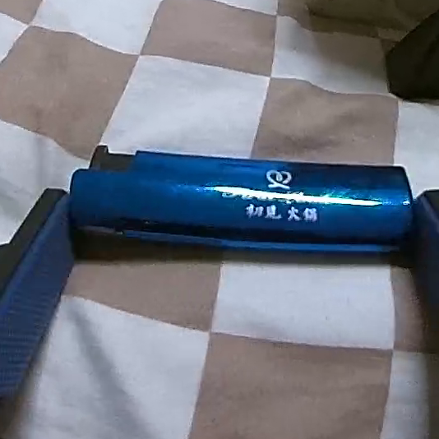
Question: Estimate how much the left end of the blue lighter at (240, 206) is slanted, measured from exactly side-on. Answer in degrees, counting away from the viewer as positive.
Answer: -2

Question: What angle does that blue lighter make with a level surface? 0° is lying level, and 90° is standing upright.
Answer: 3 degrees

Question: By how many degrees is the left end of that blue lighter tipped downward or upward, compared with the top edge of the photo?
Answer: upward by 5 degrees

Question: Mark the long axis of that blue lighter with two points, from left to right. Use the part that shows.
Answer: (69, 185) and (411, 215)

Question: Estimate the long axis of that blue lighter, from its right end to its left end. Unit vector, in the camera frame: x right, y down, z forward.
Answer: (-1.00, -0.10, 0.01)

